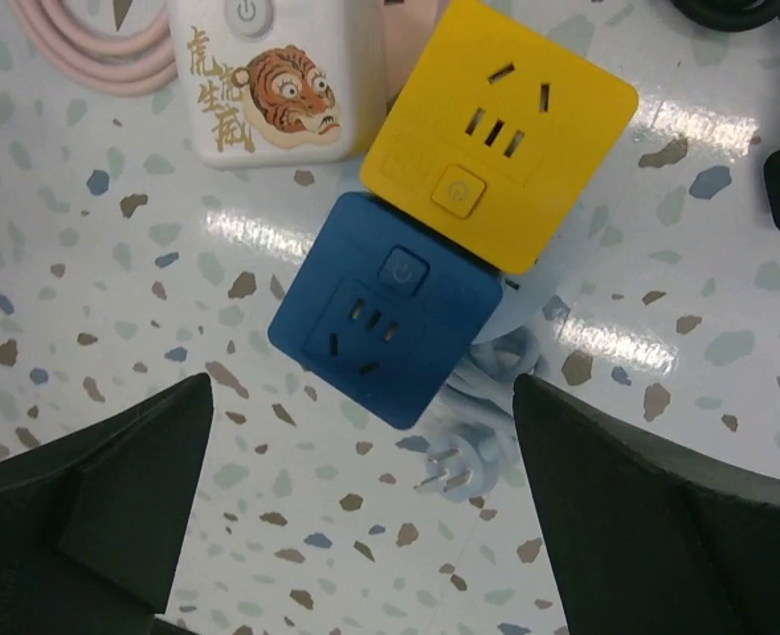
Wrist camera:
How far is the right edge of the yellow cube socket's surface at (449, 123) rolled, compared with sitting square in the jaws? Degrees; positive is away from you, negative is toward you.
-13

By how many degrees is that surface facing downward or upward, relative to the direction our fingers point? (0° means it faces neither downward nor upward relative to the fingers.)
39 deg up.

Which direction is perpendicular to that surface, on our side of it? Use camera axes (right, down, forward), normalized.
x=-0.18, y=0.18, z=-0.97

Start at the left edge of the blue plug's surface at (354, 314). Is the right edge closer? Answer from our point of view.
Yes.

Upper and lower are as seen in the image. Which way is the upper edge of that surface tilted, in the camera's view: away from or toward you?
Toward.

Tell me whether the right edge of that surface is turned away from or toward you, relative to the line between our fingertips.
Toward.

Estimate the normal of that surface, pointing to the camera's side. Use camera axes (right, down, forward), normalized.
x=-0.21, y=0.20, z=-0.96

